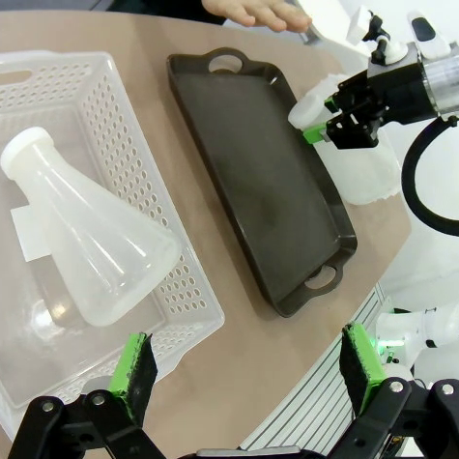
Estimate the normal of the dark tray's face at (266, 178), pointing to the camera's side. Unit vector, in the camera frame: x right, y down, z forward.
[0.65, -0.26, -0.71]
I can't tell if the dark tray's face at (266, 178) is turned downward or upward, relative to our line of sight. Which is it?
upward
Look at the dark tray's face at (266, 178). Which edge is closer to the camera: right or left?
the left edge
